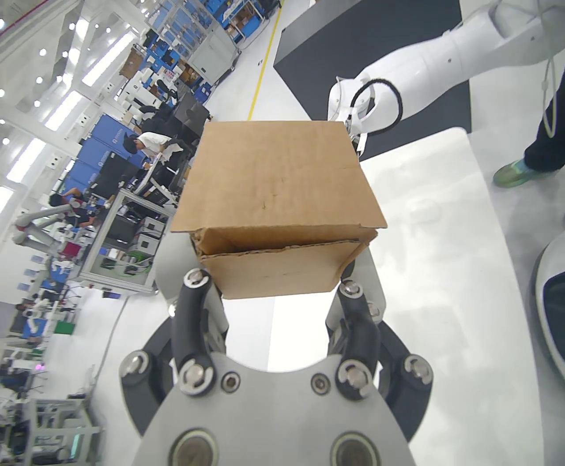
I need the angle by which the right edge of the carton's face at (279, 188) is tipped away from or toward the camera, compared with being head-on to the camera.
Away from the camera by 2 degrees
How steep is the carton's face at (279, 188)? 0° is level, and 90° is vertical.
41 degrees
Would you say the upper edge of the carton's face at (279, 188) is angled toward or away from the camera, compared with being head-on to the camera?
Away from the camera
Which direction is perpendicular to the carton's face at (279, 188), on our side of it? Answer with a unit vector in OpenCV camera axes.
x=0.03, y=-0.57, z=-0.82
